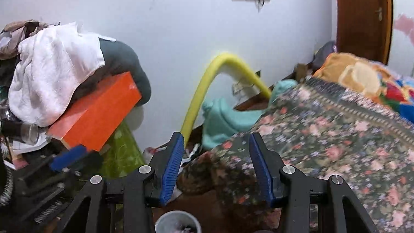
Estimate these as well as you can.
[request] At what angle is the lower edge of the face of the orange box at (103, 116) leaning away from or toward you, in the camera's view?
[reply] 3° toward me
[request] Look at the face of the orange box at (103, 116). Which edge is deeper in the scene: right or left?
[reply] the right edge
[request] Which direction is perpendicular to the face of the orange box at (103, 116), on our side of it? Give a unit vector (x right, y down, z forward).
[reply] (0.92, -0.08, -0.38)
